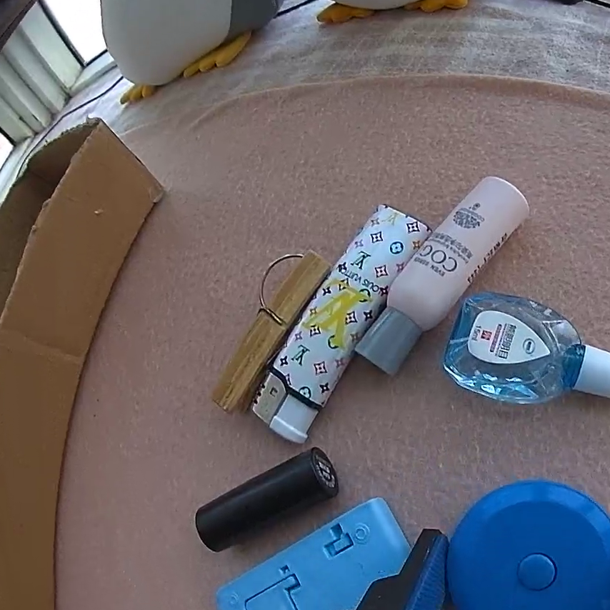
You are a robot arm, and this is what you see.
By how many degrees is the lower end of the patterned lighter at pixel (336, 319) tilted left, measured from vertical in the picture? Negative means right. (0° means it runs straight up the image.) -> 32
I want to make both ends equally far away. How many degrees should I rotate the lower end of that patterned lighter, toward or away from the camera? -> Turn it 3 degrees away from the camera
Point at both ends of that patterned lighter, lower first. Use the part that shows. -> (274, 432) and (409, 213)
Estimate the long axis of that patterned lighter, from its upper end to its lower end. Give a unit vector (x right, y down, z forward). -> [-0.53, 0.85, -0.04]
